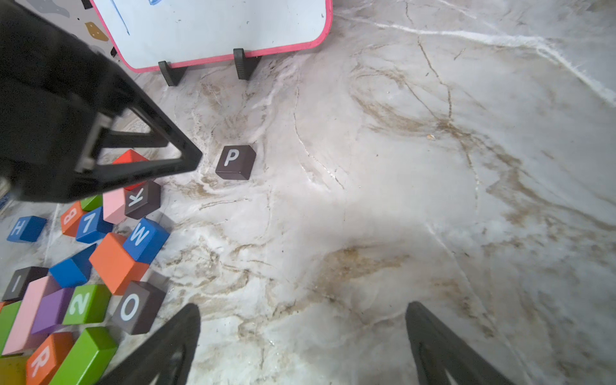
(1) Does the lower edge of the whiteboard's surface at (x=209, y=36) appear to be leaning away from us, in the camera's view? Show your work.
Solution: Normal (right, down, forward): x=-0.35, y=0.58, z=-0.73
Result: yes
